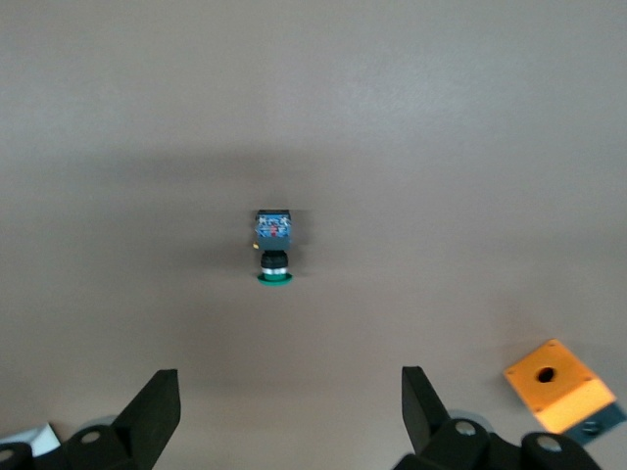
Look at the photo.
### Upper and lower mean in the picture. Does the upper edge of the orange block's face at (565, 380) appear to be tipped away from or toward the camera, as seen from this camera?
away

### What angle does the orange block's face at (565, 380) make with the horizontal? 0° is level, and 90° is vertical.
90 degrees

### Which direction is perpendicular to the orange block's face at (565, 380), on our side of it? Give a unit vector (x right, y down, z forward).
(-0.68, -0.71, -0.18)

